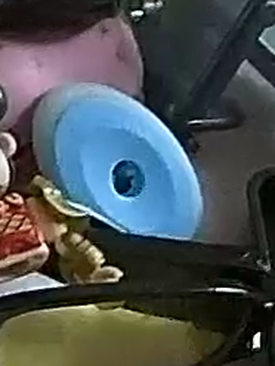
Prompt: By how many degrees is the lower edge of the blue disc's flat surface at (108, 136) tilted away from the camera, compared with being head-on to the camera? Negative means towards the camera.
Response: 6

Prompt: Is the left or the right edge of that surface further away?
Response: the right edge

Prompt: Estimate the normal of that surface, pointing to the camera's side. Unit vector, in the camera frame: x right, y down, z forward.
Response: (0.57, 0.13, -0.81)

